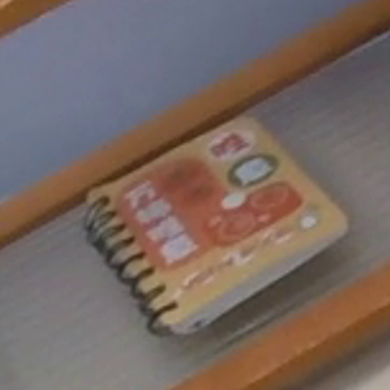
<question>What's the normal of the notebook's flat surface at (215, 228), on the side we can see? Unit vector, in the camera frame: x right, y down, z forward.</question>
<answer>(-0.36, -0.76, -0.54)</answer>
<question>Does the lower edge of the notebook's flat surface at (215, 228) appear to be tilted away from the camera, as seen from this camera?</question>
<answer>Nope.</answer>
